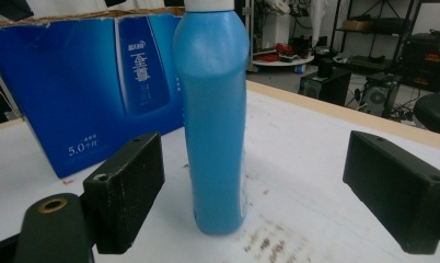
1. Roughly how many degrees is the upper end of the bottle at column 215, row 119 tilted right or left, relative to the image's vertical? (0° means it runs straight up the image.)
left by 4 degrees
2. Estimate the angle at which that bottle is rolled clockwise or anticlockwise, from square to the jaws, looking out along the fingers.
anticlockwise by 2 degrees
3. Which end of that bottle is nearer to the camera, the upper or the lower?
the upper end
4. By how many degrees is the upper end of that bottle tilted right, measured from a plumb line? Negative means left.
0
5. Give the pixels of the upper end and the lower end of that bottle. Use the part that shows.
column 207, row 0 and column 222, row 234
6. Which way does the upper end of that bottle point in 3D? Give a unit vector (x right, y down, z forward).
(-0.05, -0.89, -0.45)
